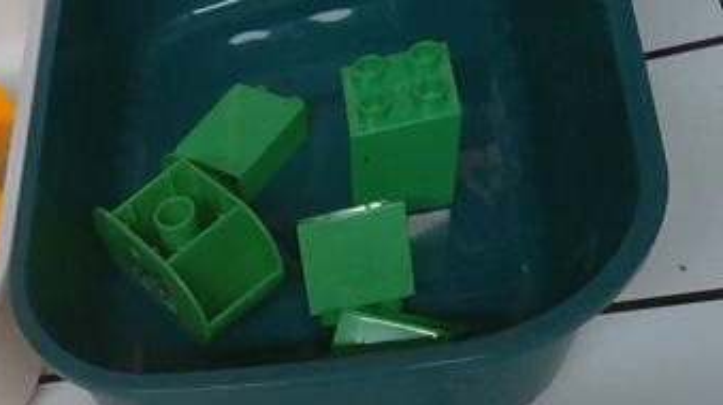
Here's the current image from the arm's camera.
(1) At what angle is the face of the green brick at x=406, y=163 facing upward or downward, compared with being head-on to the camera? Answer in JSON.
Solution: {"direction": "down", "degrees": 44}
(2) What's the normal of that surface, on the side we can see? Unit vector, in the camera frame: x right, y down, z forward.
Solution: x=0.11, y=0.71, z=-0.70
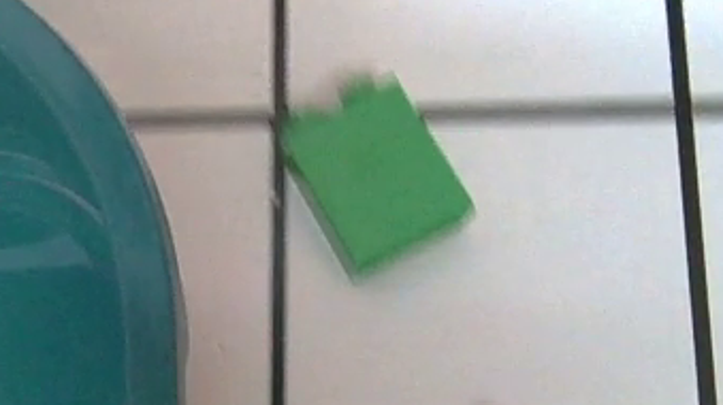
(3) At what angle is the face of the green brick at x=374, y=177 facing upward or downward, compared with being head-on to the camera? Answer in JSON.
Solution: {"direction": "up", "degrees": 17}
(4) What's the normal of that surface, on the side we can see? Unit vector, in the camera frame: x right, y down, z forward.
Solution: x=0.07, y=-0.27, z=-0.96
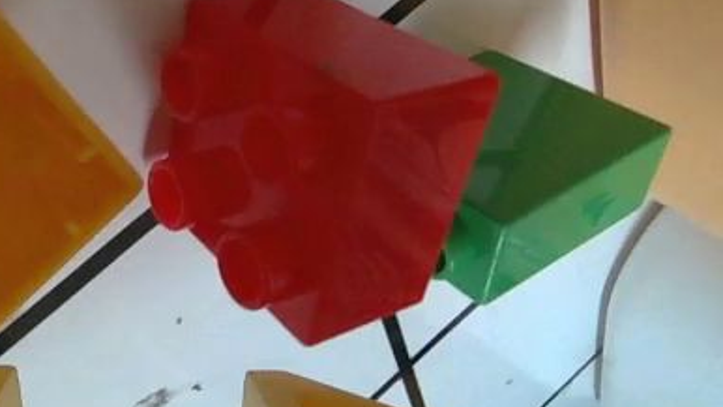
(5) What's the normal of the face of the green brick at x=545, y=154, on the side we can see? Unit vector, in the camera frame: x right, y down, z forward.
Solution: x=0.14, y=-0.73, z=-0.67
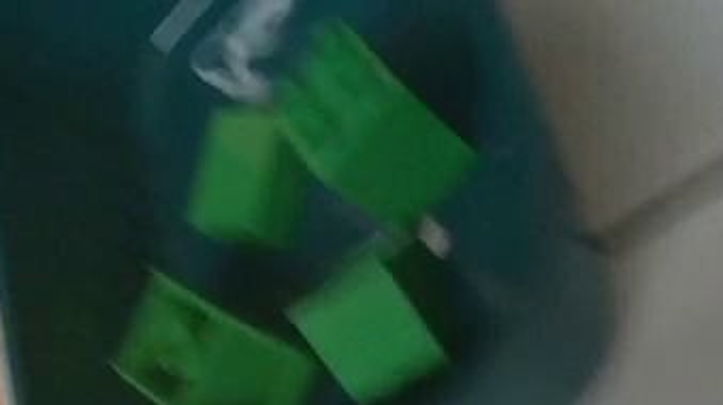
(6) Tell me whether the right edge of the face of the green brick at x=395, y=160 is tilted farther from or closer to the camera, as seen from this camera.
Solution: farther
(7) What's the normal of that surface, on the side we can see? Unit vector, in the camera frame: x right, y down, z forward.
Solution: x=0.42, y=0.57, z=-0.70
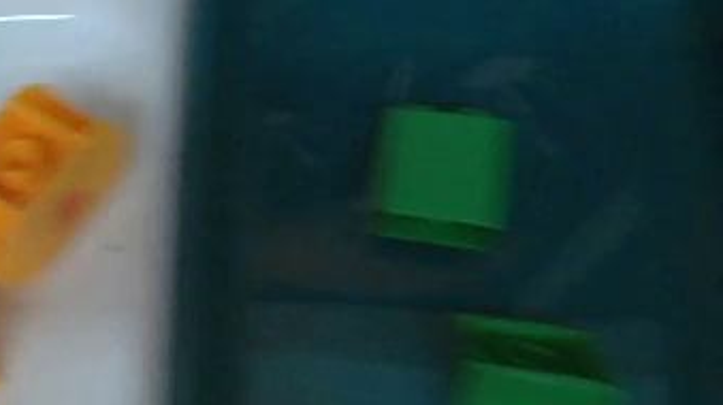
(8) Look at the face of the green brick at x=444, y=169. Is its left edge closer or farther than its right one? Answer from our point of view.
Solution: closer
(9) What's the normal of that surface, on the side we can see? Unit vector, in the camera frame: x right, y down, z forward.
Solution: x=0.10, y=-0.48, z=-0.87
